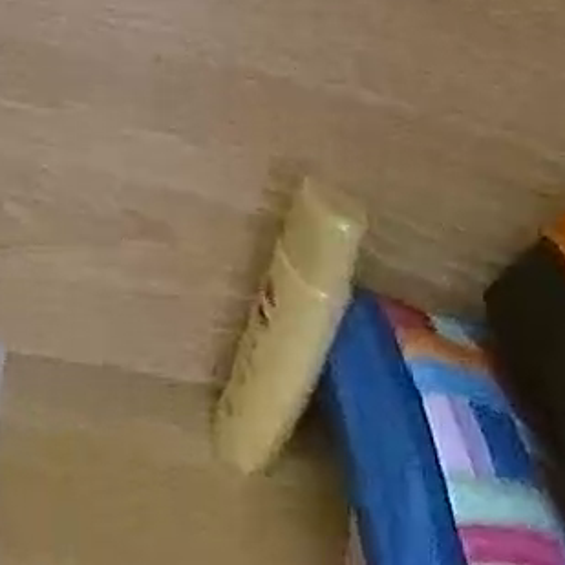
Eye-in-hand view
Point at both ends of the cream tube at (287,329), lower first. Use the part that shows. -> (236,471) and (331,184)
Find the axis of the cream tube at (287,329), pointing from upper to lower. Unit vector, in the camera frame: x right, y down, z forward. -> [-0.29, 0.87, 0.40]
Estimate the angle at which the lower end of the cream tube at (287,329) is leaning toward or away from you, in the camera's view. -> 26° away from me
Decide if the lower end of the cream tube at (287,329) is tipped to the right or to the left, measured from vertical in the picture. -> To the left
